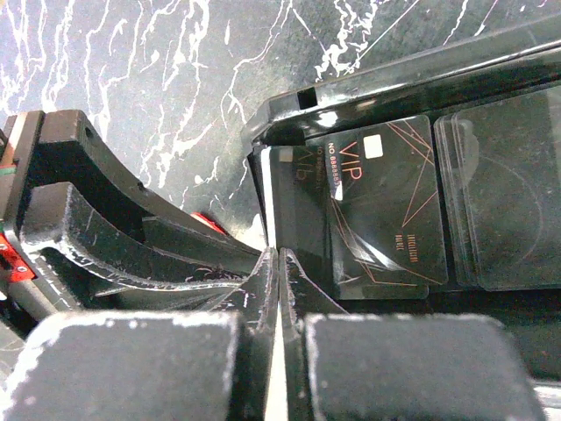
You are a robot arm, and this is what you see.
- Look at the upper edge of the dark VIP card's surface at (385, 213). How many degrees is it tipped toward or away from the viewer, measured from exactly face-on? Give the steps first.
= Normal (right, down, forward): x=-0.39, y=0.18, z=-0.90
Result: toward by 11 degrees
